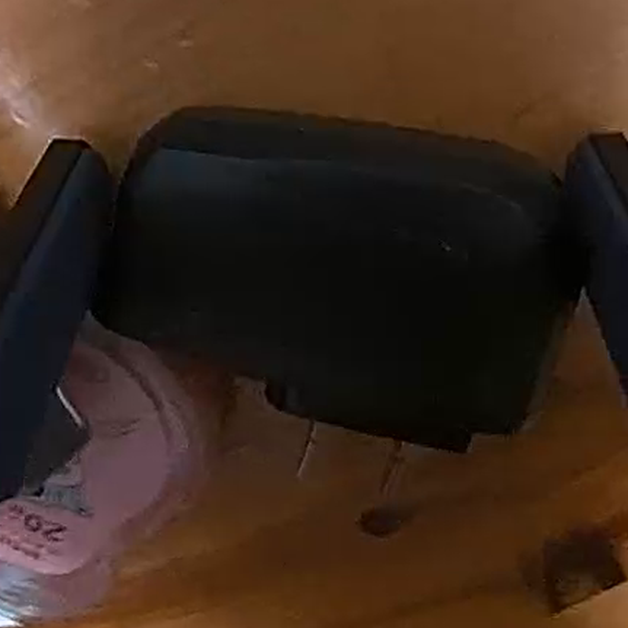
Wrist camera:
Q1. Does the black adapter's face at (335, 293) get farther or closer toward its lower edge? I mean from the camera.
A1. Farther

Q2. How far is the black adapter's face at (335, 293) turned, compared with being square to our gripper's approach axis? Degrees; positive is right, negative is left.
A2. -10

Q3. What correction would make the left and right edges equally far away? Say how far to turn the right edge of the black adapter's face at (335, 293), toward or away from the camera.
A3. Turn it away from the camera by 10 degrees

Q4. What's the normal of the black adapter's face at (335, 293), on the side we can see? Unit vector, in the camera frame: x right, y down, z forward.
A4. (-0.19, 0.33, -0.92)

